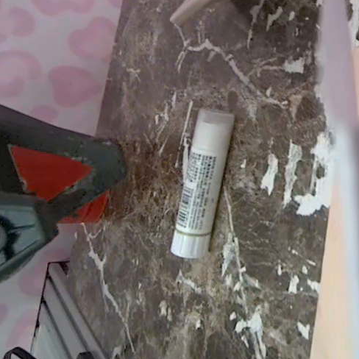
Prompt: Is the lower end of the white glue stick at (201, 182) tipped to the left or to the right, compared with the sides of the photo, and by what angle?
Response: 11° left

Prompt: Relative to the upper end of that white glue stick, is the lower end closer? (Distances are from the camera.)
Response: No

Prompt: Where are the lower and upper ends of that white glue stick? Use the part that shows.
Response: (187, 258) and (215, 110)

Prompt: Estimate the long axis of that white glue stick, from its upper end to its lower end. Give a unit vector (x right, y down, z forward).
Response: (-0.15, 0.96, 0.22)

